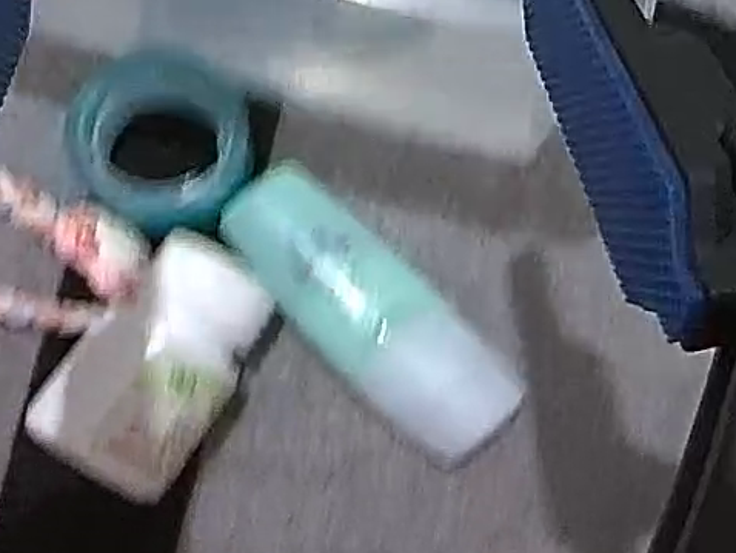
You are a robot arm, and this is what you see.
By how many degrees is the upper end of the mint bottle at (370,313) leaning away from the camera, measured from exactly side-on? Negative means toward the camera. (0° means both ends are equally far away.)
6
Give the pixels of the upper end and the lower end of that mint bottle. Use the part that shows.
(254,178) and (491,440)
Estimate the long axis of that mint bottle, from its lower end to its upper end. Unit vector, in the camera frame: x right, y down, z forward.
(-0.64, -0.76, 0.13)
